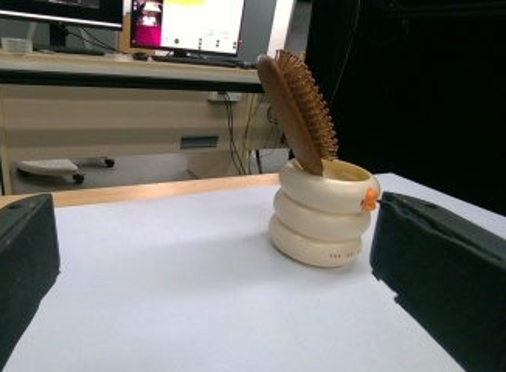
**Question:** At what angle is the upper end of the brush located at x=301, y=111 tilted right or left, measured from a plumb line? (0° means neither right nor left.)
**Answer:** 32 deg left.

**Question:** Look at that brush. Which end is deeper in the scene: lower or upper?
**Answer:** The lower end.

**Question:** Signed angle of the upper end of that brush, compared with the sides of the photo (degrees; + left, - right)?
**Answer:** 22

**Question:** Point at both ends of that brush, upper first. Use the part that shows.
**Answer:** x=276, y=48 and x=325, y=172

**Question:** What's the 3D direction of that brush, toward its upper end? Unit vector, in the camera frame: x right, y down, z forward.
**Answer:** [-0.39, -0.85, -0.36]

